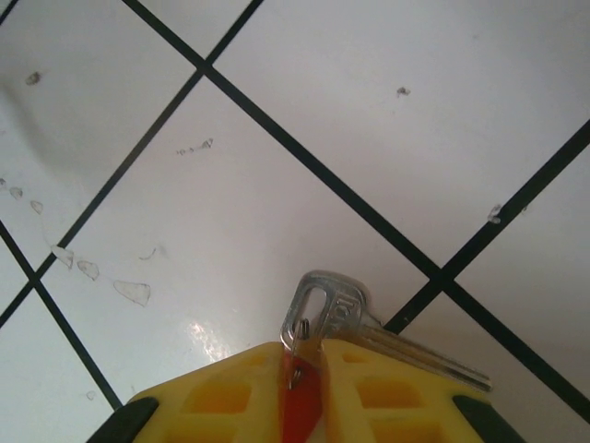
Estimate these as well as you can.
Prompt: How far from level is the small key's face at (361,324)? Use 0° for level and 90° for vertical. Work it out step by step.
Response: Normal (right, down, forward): x=-0.30, y=-0.12, z=-0.95
Up: x=-0.30, y=-0.11, z=-0.95
Result: 0°

